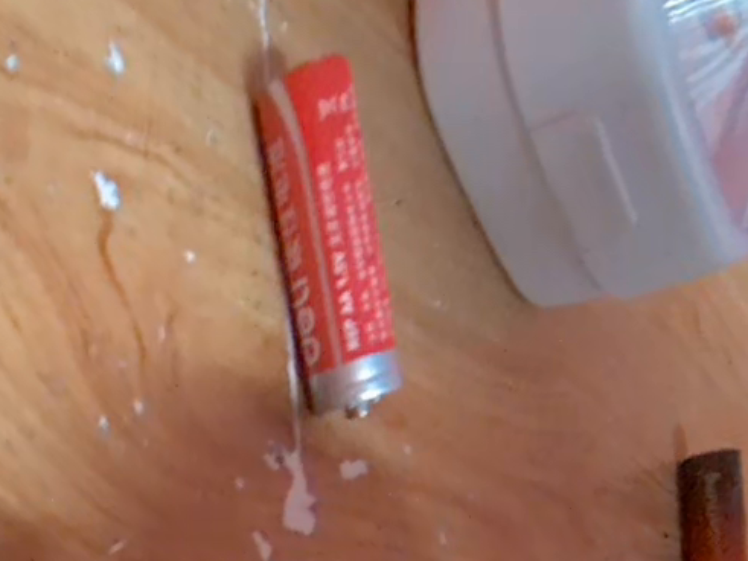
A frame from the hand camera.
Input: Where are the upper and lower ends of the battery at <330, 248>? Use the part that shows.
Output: <301, 64> and <357, 417>
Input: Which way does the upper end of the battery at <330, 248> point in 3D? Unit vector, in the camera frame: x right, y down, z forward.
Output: x=-0.24, y=-0.96, z=0.11
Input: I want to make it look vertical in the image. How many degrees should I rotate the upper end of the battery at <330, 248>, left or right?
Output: Turn it 9° right.
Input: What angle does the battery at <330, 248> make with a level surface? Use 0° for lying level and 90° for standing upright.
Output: 1°.
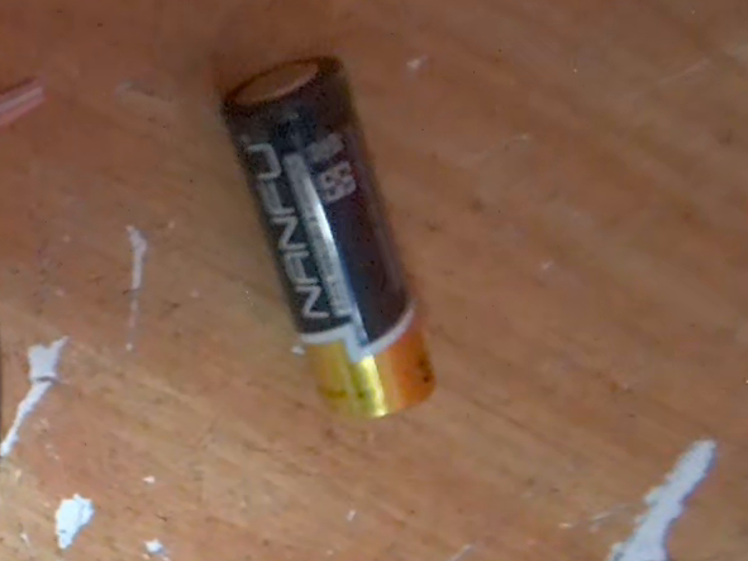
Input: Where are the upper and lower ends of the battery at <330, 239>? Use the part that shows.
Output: <278, 67> and <383, 416>
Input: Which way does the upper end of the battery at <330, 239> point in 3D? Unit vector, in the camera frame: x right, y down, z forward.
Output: x=-0.23, y=-0.85, z=-0.48
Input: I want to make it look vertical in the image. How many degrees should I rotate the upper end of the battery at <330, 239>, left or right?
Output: Turn it 17° right.
